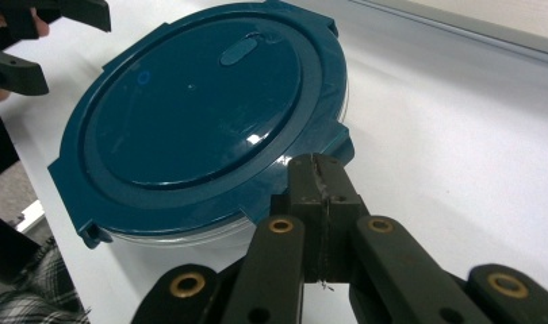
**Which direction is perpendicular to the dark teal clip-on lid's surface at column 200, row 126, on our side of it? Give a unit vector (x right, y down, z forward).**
[-0.25, -0.49, -0.83]

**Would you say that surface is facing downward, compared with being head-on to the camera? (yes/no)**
no

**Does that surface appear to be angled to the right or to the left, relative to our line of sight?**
left

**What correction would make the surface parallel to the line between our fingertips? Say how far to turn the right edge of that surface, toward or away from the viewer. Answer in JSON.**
{"turn": "away", "degrees": 13}

